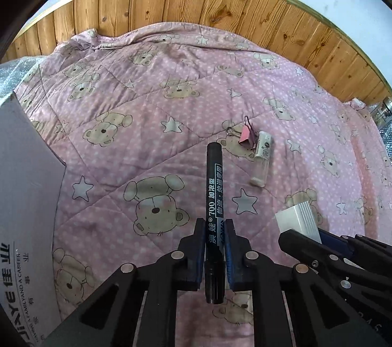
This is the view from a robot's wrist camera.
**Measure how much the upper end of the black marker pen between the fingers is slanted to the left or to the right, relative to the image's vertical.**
0°

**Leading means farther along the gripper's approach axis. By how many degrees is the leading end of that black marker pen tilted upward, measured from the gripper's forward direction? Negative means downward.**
50

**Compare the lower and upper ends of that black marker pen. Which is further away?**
upper

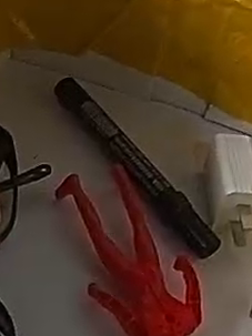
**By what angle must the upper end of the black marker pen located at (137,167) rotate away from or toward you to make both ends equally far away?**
turn it 28° toward me

